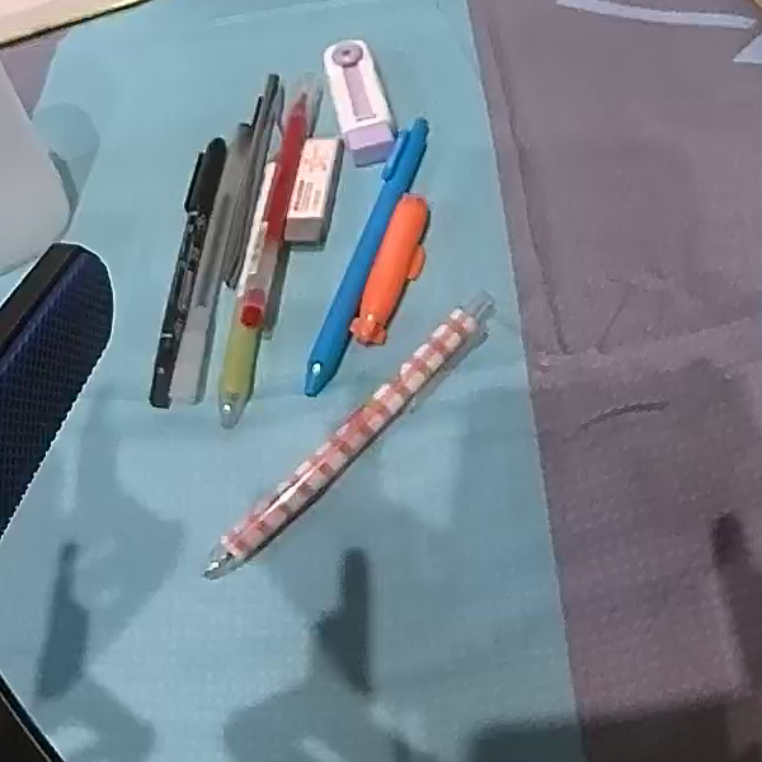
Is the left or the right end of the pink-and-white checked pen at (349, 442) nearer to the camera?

left

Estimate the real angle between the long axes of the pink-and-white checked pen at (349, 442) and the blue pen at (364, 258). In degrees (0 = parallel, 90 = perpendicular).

26°

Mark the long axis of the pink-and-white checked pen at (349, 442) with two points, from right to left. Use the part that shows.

(486, 300) and (207, 574)

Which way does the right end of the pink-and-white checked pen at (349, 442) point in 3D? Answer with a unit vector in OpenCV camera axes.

[0.67, -0.70, 0.22]

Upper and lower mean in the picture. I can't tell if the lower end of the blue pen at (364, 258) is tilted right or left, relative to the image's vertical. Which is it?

left

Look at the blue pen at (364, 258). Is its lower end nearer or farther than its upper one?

nearer

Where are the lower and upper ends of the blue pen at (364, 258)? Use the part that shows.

(309, 397) and (419, 118)

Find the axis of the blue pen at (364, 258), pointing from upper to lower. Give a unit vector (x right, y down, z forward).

[-0.29, 0.87, -0.40]

